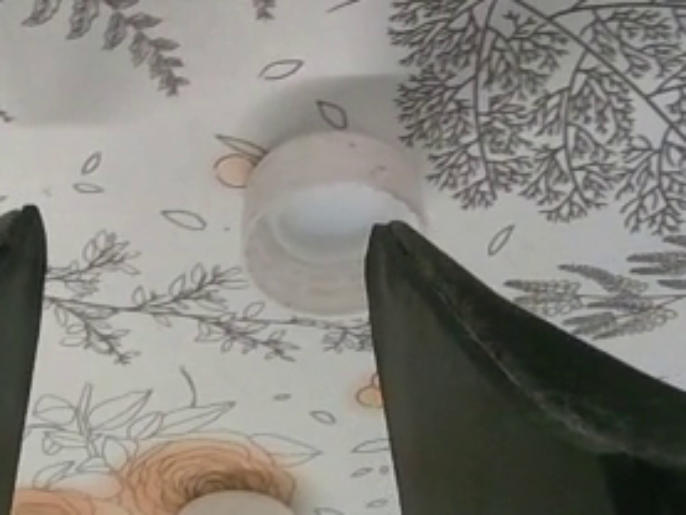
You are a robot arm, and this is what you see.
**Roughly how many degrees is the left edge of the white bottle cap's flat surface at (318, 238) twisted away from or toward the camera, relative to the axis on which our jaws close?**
0 degrees

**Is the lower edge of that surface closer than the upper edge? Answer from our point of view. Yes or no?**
no

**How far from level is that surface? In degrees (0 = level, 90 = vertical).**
5 degrees

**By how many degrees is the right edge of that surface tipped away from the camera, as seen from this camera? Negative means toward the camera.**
6

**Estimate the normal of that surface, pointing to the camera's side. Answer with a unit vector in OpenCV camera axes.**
(0.09, 0.75, -0.65)

